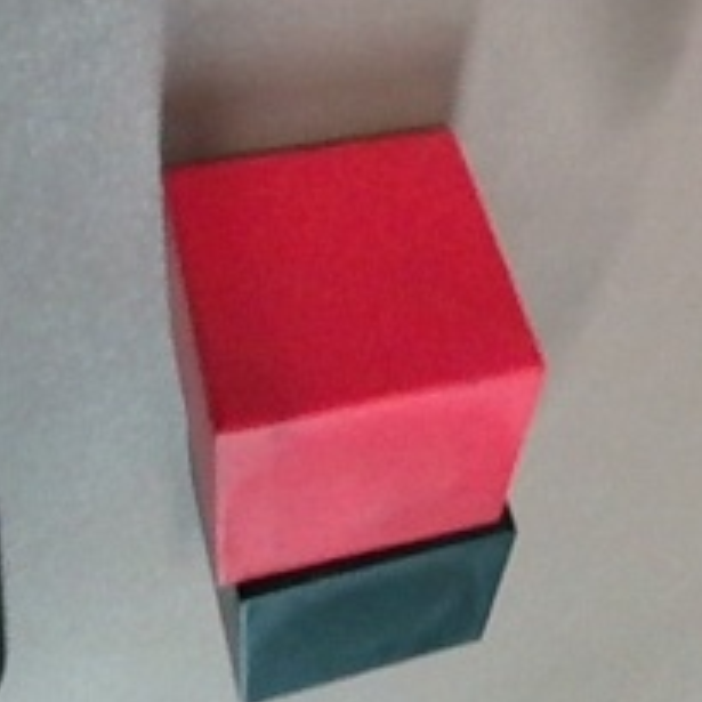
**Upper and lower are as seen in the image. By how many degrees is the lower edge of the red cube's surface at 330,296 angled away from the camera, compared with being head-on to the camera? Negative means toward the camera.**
-33

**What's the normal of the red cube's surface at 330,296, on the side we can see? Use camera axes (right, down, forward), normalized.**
x=0.02, y=-0.50, z=-0.86

